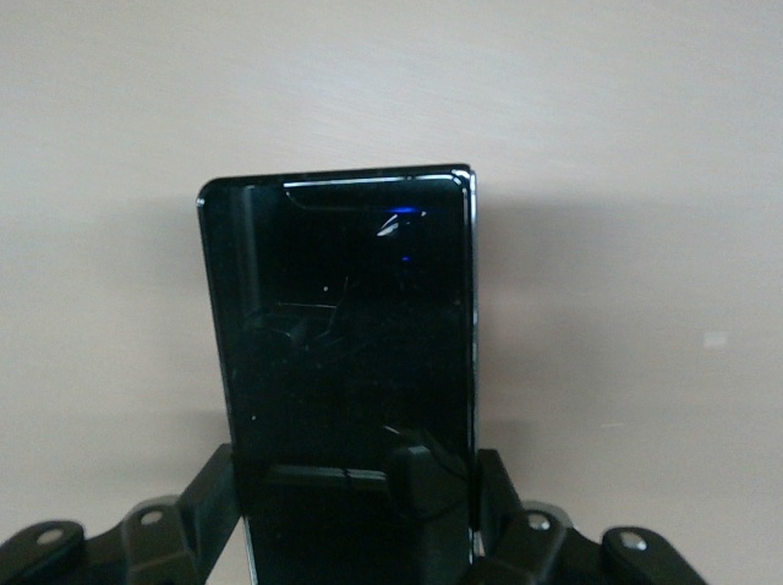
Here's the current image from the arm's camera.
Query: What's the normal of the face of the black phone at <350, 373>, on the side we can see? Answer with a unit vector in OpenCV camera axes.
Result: [-0.12, 0.23, -0.97]
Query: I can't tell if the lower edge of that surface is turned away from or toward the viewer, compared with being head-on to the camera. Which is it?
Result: away
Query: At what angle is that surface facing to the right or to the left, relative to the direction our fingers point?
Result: 7° left
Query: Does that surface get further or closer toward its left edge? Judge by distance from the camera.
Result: further
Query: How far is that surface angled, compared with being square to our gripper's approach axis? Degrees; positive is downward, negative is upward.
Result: 7
